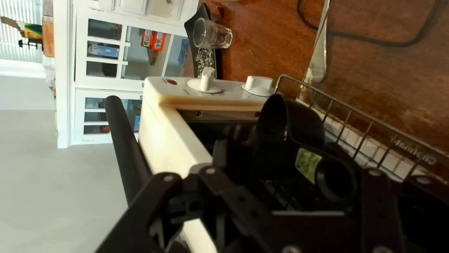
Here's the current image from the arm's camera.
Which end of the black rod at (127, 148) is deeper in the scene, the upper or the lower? Upper
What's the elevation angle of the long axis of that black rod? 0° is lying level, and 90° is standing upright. 3 degrees
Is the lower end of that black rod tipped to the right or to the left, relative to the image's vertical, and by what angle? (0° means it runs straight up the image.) 18 degrees right
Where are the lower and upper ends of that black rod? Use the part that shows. (144, 201) and (110, 95)
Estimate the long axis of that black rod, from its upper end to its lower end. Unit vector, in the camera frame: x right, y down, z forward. [0.45, 0.47, -0.76]
